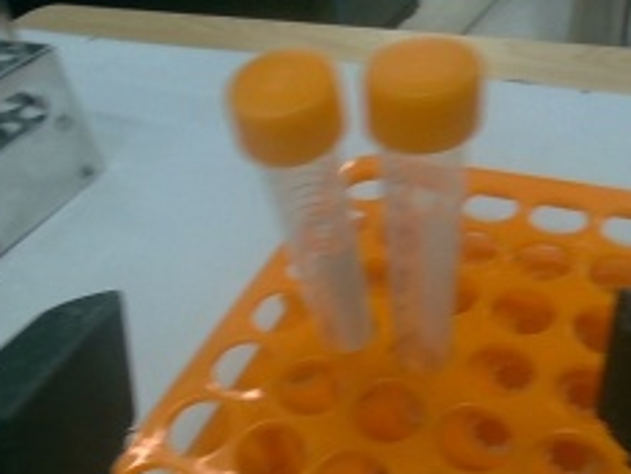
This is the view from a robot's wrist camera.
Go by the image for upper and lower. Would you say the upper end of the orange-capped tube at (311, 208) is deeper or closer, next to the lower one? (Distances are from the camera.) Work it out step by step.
Ends: upper (269, 52); lower (350, 350)
Axis, lower to upper (right, down, forward): x=-0.18, y=-0.63, z=-0.76
Result: Closer
